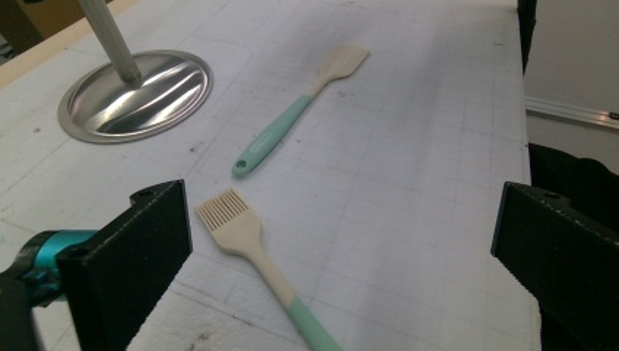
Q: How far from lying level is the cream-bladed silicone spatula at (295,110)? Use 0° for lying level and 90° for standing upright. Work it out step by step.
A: Ends: lower (235,175); upper (360,41)
Axis, upper to lower (right, down, forward): x=-0.50, y=0.67, z=-0.55
Up: x=-0.03, y=-0.63, z=-0.78
Result: 1 degree
